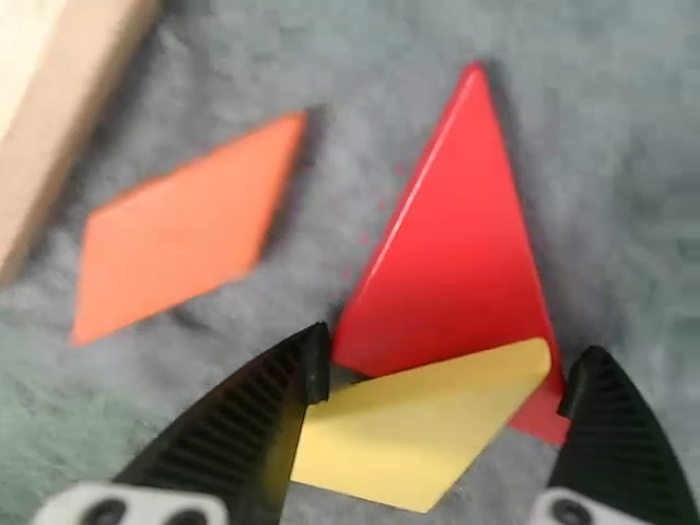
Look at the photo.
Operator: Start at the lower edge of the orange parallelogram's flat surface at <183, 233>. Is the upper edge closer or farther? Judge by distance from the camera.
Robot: Closer.
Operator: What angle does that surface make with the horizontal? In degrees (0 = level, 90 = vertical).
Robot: 3°.
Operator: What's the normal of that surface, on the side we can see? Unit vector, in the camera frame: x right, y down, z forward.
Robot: (-0.07, 0.44, -0.90)
